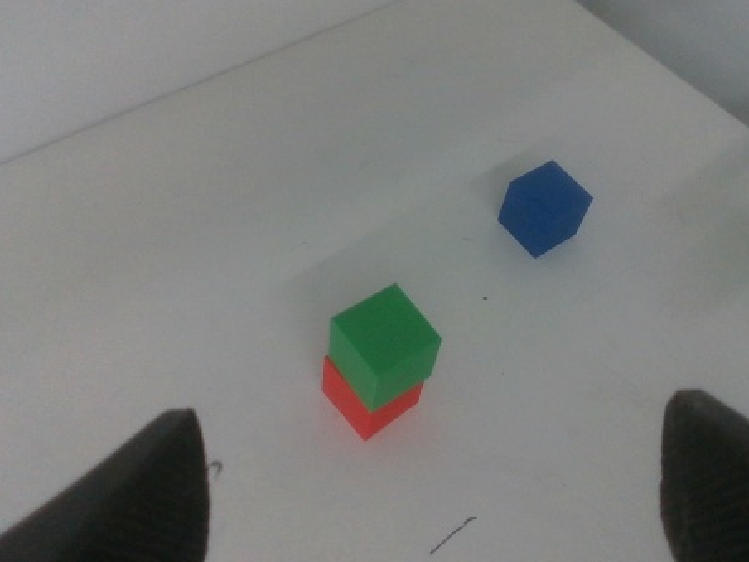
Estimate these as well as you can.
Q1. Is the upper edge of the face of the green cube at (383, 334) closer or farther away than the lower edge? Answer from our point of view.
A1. farther away

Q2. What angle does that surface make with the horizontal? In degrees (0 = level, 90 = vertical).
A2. 7 degrees

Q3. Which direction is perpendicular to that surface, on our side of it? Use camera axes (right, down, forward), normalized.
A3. (0.10, -0.52, -0.85)

